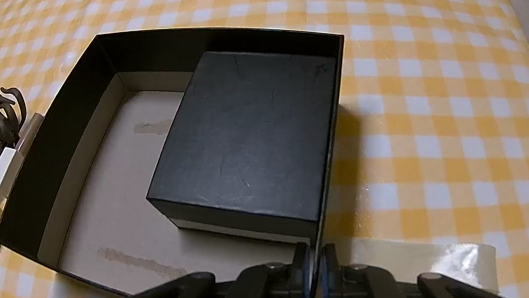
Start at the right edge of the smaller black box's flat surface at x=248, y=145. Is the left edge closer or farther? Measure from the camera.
Farther.
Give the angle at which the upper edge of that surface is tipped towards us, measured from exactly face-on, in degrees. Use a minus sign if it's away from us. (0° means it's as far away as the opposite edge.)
-28
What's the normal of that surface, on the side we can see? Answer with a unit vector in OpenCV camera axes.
(-0.15, -0.46, -0.88)
